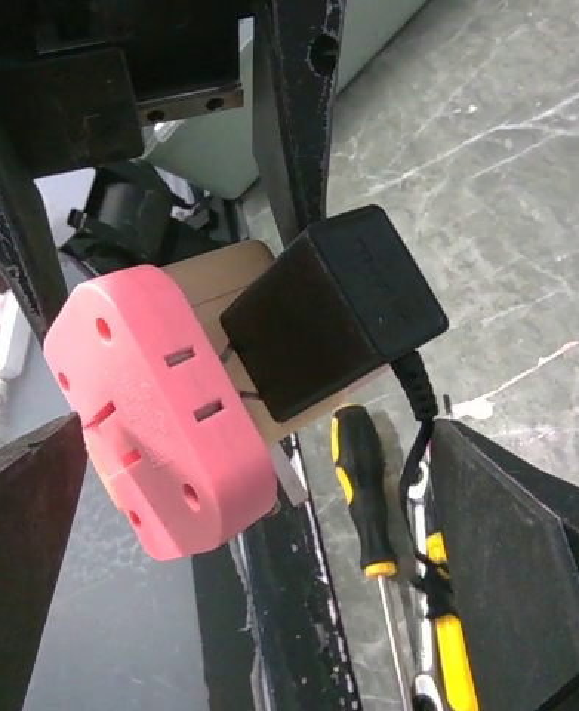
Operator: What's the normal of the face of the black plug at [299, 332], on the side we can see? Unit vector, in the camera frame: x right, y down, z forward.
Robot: x=-0.70, y=0.34, z=-0.63
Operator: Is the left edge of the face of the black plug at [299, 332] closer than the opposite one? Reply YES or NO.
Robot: NO
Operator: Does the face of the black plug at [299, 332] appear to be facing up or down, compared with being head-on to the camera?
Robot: down
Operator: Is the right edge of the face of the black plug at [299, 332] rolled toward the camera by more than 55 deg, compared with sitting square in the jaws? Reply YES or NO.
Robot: NO
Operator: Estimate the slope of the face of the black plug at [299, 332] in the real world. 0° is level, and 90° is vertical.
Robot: 39 deg
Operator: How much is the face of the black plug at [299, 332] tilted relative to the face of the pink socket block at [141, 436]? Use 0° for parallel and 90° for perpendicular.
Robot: 2 deg
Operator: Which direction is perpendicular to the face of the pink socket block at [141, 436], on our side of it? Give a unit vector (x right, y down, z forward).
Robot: x=-0.69, y=0.32, z=-0.65
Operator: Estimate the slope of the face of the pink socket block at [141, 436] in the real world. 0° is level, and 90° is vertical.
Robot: 38 deg
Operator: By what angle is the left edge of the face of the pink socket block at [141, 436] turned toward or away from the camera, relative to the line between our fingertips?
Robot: away by 44 deg
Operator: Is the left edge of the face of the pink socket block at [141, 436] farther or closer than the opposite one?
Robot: farther
